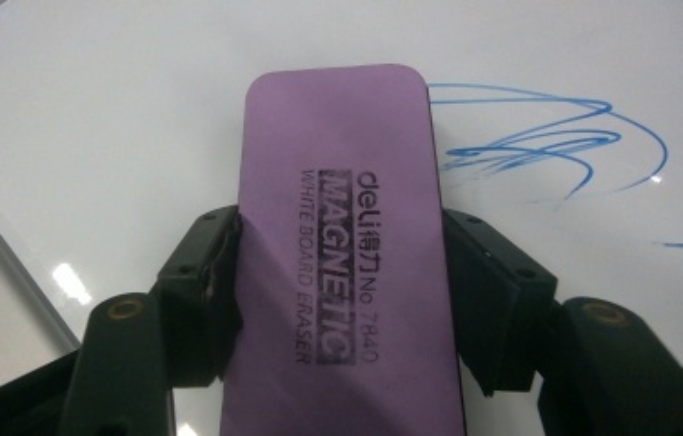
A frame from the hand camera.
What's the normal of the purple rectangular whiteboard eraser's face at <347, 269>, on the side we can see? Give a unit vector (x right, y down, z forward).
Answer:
(0.00, -0.27, -0.96)
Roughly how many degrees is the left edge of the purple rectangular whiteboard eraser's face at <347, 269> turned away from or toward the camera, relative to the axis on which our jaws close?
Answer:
away by 7 deg
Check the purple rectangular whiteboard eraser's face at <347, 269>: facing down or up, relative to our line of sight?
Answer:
up
